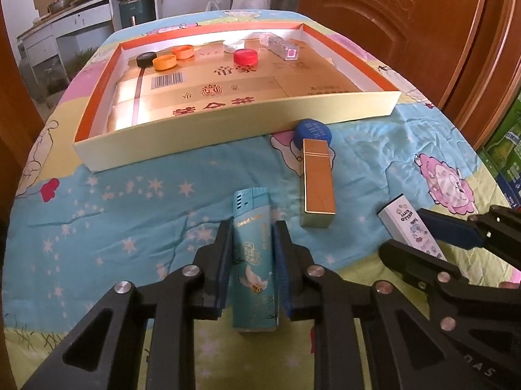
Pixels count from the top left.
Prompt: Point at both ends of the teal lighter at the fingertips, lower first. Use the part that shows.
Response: x=255, y=331 and x=251, y=187

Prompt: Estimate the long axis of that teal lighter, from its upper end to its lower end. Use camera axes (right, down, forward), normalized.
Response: [0.04, 0.87, -0.50]

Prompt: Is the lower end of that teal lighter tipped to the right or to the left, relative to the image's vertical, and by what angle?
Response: To the right by 2 deg

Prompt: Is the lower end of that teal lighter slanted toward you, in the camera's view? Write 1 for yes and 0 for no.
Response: 1

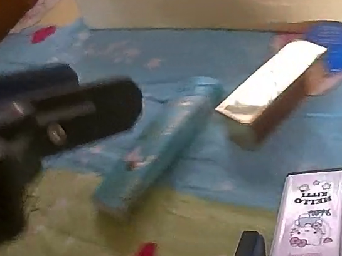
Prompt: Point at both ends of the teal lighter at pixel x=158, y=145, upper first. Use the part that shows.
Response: x=218, y=82 and x=102, y=211

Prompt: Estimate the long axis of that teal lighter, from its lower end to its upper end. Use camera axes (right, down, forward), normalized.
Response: [0.64, -0.68, 0.35]

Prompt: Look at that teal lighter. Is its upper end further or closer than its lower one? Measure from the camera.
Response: Further

